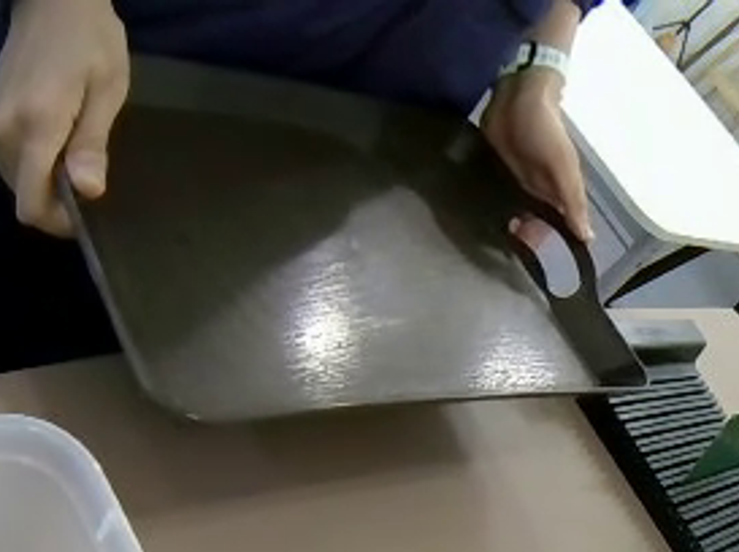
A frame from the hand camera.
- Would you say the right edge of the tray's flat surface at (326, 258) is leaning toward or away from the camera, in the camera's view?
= Away from the camera
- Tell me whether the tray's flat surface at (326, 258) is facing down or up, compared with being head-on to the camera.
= Up
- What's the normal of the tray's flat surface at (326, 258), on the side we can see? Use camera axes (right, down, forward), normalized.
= x=0.56, y=-0.63, z=-0.54
